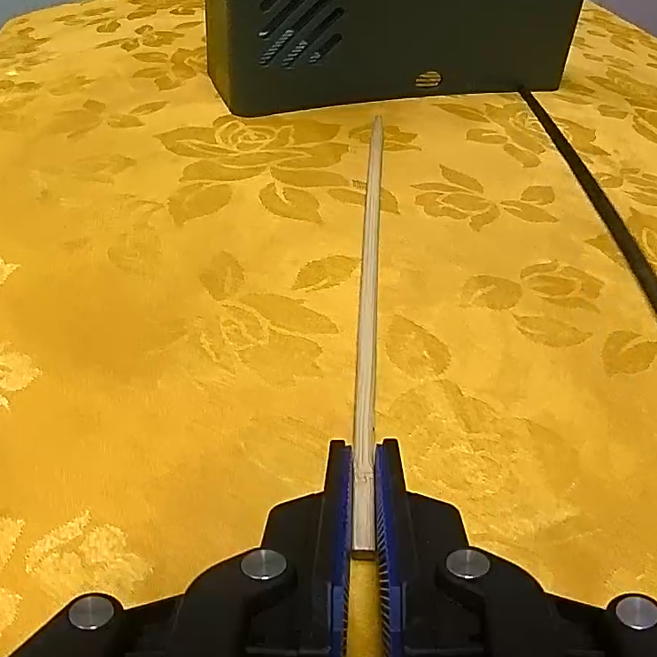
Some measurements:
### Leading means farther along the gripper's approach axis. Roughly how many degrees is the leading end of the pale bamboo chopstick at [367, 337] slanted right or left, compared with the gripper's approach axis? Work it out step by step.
Ends: upper [374, 116]; lower [358, 559]
Axis, lower to upper (right, down, forward): [0.08, -0.73, 0.68]
Fingers: [0.04, -0.27, 0.96]
Result: 3° right

